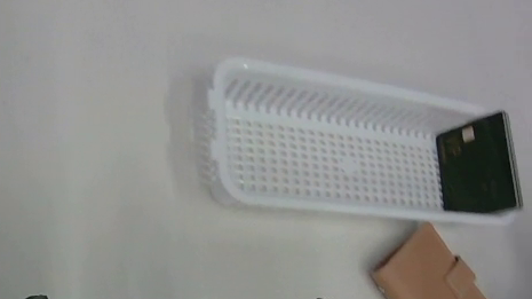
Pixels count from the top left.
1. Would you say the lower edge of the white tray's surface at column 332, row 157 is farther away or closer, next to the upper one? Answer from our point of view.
Closer.
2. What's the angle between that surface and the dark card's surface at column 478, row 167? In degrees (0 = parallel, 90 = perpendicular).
73°.
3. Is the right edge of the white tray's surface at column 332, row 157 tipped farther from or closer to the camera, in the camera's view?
Farther from the camera.
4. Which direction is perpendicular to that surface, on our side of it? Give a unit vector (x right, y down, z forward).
x=0.49, y=-0.38, z=-0.78
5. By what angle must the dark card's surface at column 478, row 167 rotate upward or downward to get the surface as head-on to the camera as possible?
Turn it downward by 16°.
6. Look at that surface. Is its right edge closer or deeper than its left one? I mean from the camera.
Closer.
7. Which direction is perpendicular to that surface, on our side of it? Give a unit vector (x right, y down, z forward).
x=-0.69, y=-0.27, z=-0.67
